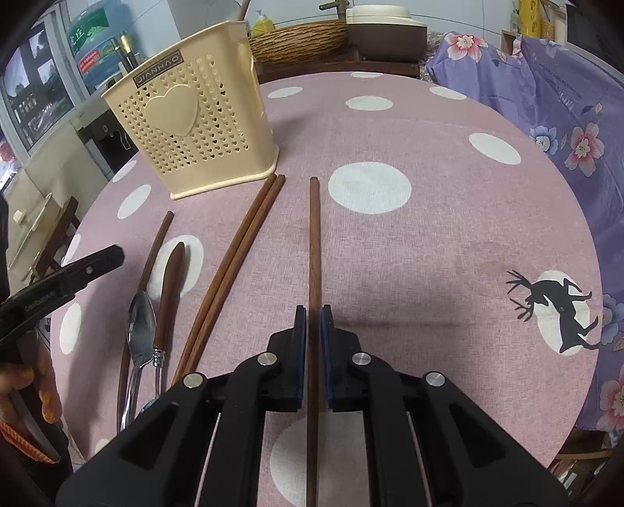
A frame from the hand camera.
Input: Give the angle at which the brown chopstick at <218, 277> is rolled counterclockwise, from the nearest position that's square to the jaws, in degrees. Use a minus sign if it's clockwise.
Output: -22
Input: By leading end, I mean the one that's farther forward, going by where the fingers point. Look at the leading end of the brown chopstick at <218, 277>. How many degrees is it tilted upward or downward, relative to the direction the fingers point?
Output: 44 deg up
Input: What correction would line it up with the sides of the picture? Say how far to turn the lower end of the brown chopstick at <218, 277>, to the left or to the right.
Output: turn it 25 deg right
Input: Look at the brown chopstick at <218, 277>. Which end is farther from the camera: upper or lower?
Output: upper
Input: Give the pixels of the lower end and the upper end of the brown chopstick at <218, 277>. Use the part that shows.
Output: <174, 385> and <274, 173>
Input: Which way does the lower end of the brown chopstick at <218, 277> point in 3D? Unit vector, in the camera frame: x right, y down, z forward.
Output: [-0.27, 0.82, -0.49]
